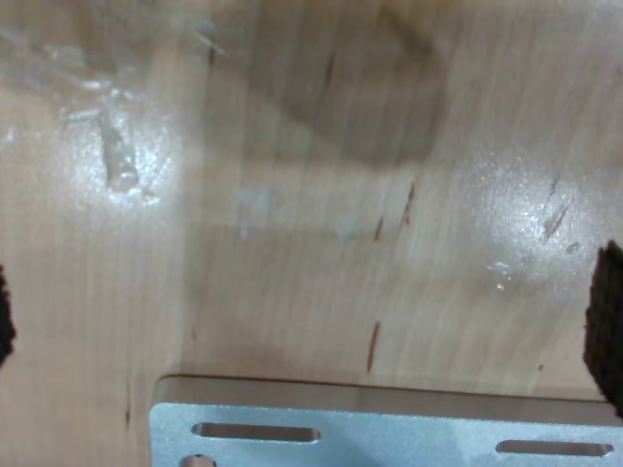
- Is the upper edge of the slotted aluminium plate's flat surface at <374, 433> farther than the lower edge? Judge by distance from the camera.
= no
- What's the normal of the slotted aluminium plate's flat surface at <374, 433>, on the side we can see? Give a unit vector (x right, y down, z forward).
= (0.03, 0.56, -0.83)
